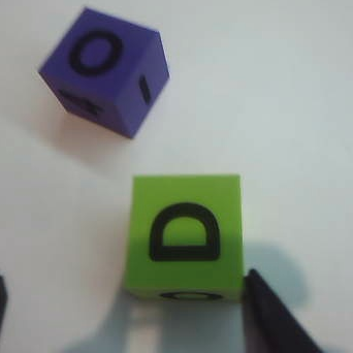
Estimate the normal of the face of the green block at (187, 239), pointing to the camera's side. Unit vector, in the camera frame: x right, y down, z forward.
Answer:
[-0.12, -0.35, -0.93]
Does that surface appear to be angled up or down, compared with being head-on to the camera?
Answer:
up
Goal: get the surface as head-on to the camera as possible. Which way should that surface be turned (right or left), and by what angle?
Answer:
turn it right by 6°
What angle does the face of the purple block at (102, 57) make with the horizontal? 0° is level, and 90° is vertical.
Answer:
1°
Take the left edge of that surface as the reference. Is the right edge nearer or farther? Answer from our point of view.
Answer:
nearer
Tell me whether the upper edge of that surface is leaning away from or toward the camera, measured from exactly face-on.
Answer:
away
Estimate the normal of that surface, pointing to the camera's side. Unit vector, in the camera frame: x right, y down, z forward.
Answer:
[-0.11, -0.33, -0.94]
